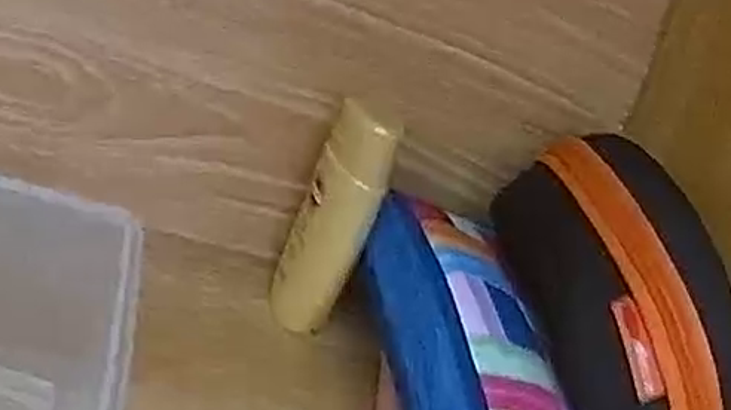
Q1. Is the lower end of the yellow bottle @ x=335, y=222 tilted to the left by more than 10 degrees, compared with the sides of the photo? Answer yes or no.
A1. yes

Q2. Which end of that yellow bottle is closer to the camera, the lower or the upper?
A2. the upper end

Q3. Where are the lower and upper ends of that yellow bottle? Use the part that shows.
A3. x=285, y=331 and x=379, y=110

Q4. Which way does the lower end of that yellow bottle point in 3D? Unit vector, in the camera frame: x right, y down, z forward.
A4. (-0.40, 0.82, 0.40)

